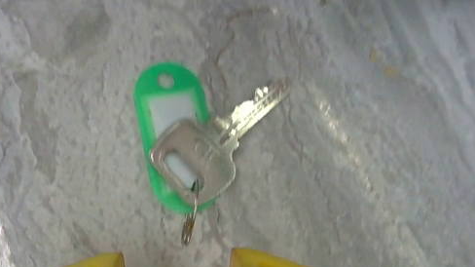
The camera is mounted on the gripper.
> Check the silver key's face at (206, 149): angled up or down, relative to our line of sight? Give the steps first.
Normal (right, down, forward): x=0.23, y=-0.28, z=-0.93
Result: up
